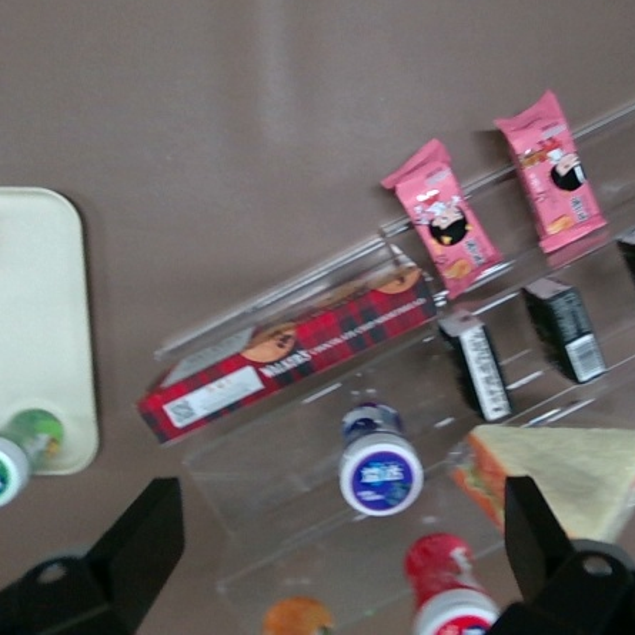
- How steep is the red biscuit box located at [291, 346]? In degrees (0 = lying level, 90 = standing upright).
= 0 degrees
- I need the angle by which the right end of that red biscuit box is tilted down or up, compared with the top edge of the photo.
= 26 degrees up
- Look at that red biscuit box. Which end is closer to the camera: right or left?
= The right end
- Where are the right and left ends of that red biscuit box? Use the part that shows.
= [426, 281] and [142, 417]
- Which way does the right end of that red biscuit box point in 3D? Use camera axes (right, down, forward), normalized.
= (0.89, -0.43, -0.12)
